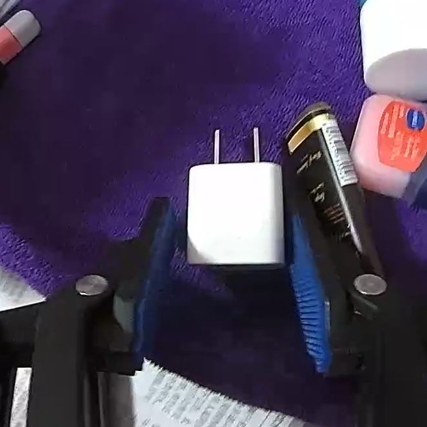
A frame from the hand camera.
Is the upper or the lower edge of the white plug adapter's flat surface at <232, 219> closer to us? Lower
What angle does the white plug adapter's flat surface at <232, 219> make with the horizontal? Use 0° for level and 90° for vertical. 4°
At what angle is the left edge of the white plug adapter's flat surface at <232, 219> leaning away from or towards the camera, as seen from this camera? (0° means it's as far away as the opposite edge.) Away by 7°
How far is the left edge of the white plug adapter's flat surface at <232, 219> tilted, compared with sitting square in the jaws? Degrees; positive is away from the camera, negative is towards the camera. 8
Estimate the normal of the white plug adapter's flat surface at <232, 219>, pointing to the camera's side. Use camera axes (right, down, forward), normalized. [-0.17, -0.22, -0.96]
